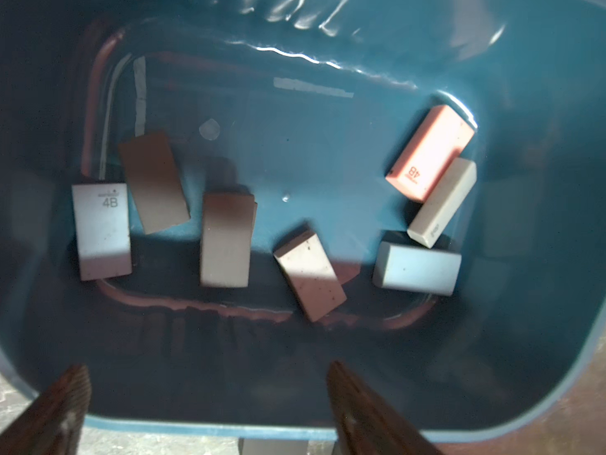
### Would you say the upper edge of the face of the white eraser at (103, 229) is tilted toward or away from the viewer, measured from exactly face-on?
Toward.

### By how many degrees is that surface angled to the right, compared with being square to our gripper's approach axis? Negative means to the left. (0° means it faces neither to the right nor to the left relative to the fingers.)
21

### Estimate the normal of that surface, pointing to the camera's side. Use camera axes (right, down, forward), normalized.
x=0.62, y=0.23, z=-0.75

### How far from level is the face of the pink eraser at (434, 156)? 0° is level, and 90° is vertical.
1 deg.

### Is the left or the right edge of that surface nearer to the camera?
Left.

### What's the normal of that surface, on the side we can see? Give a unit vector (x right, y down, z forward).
x=0.42, y=0.21, z=-0.88

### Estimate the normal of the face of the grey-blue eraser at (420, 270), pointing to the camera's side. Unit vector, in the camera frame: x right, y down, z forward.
x=0.38, y=0.21, z=-0.90

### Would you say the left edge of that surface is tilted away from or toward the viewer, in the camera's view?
Toward.

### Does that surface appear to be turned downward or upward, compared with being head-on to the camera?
Down.

